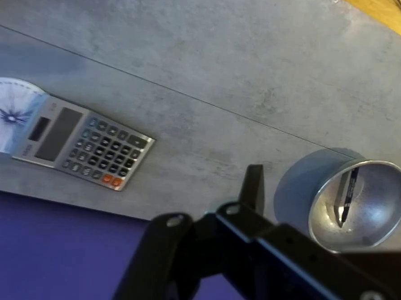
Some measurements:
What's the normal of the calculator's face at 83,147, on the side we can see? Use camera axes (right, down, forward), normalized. (0.21, 0.45, -0.87)
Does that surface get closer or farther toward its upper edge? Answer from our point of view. Closer.
